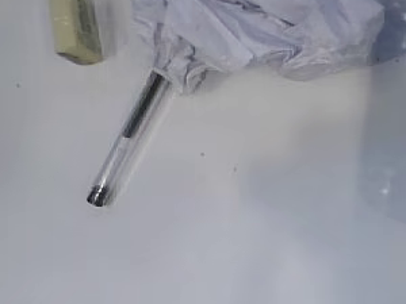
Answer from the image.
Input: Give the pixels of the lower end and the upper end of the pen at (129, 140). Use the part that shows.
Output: (95, 206) and (161, 75)
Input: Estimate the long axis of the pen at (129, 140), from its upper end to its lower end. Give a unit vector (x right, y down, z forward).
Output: [-0.44, 0.89, 0.11]
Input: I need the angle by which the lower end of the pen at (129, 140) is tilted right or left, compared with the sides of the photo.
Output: 27 deg left
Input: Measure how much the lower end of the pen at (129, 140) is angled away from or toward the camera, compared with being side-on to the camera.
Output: 8 deg away
